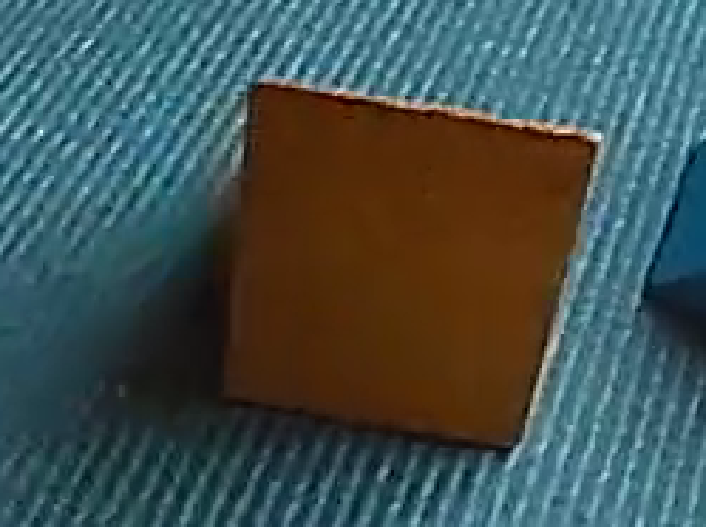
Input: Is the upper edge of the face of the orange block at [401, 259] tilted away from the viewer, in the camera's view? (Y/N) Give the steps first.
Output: Normal (right, down, forward): [-0.18, 0.68, -0.72]
Result: N
